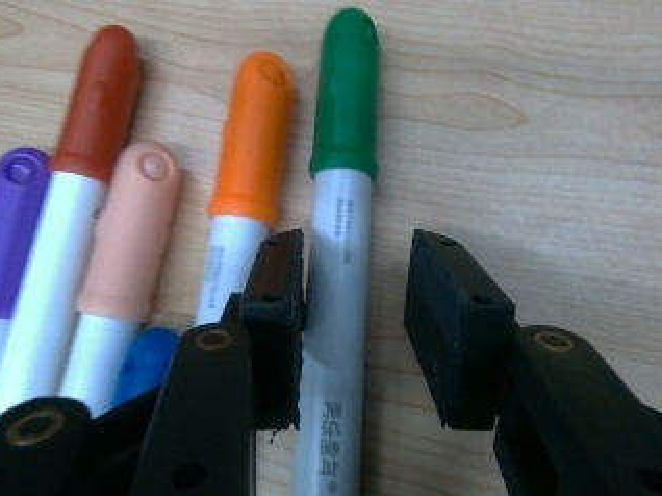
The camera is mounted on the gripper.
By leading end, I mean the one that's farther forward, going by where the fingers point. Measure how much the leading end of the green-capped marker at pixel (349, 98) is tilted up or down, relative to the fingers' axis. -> up by 58°
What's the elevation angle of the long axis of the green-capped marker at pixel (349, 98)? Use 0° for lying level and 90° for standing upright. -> 3°
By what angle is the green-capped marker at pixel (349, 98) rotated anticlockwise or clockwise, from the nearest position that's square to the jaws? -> clockwise by 5°
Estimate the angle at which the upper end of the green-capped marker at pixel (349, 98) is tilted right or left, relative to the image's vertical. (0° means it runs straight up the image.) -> right by 3°
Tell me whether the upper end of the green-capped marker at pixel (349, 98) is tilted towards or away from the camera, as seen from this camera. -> away
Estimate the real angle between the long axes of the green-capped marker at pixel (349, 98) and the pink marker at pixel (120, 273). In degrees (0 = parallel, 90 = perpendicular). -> 9°
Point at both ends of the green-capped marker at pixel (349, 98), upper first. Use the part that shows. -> (354, 9) and (344, 177)
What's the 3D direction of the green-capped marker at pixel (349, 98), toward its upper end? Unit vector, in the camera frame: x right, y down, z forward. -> x=0.06, y=-0.97, z=0.25
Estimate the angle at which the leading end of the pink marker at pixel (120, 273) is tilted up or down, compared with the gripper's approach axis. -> up by 61°
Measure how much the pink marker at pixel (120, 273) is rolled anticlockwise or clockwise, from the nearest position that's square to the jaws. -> clockwise by 13°
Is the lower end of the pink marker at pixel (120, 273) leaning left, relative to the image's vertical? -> yes
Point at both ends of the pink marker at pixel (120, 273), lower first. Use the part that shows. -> (80, 411) and (158, 145)
